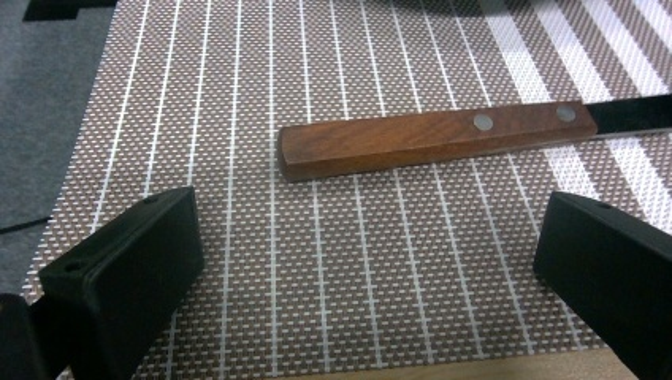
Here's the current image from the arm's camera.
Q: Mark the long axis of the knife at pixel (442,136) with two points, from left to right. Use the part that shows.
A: (277,158) and (671,107)
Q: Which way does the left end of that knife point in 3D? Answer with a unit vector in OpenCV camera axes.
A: [-0.98, 0.14, -0.11]
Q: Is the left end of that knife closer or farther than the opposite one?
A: closer
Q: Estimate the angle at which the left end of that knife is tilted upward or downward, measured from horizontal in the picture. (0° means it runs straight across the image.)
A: 7° down
